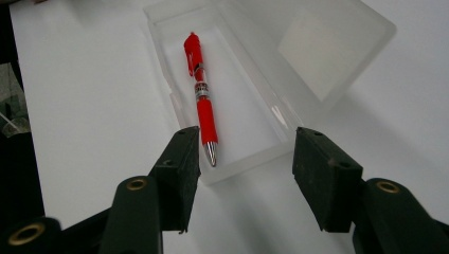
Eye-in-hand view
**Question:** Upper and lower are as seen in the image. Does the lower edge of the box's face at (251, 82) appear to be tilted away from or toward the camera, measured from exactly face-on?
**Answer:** Toward.

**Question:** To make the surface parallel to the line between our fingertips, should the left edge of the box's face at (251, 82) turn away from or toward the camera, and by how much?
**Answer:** Turn it toward the camera by 8 degrees.

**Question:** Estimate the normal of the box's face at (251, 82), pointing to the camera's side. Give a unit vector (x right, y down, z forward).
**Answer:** (-0.12, -0.53, -0.84)

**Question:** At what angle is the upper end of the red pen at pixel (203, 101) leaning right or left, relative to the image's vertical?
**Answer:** Left by 10 degrees.

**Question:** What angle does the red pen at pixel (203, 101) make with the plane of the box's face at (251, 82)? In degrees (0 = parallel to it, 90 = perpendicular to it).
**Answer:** 2 degrees.

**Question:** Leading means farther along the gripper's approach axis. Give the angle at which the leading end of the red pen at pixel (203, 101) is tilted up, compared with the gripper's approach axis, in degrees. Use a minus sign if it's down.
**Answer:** 41

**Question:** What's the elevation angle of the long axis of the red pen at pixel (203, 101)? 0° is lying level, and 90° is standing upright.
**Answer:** 2 degrees.

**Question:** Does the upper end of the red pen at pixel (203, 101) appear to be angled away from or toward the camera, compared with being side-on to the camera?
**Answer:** Away.

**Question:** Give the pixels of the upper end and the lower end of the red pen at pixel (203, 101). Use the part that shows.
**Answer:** (190, 32) and (214, 166)

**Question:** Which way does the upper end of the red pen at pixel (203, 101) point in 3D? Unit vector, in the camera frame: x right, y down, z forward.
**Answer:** (-0.19, -0.84, 0.51)

